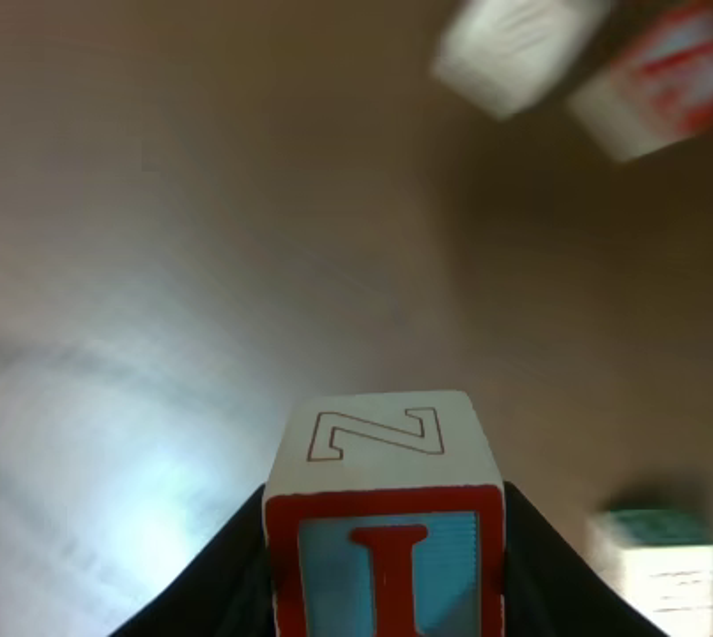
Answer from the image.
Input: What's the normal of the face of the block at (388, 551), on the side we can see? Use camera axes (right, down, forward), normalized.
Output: x=0.01, y=0.14, z=-0.99
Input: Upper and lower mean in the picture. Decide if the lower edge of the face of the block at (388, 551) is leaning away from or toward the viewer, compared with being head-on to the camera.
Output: Away
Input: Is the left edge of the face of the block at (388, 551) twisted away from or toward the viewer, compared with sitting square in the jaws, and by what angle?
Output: 3° toward
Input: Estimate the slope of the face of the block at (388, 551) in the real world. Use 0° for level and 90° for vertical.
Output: 4°
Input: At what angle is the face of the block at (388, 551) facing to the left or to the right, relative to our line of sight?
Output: 4° right
